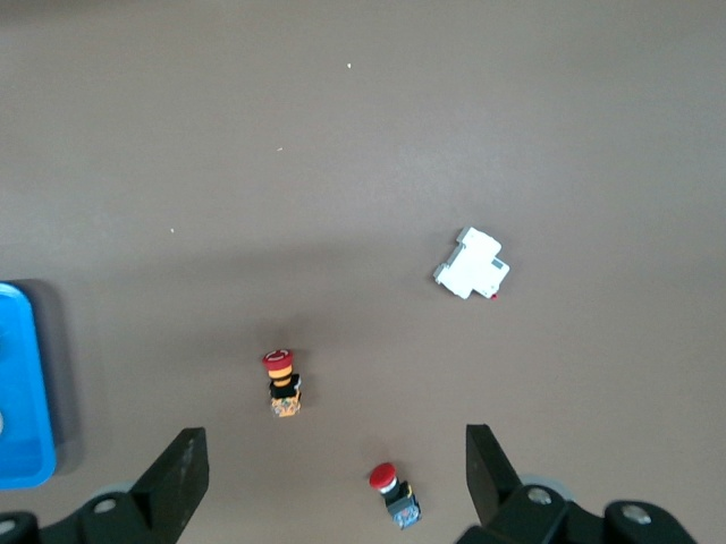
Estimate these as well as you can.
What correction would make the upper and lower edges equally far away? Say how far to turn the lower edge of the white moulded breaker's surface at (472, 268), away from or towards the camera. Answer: turn it 7 degrees towards the camera
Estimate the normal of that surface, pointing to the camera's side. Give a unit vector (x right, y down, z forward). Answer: (-0.02, 0.12, -0.99)
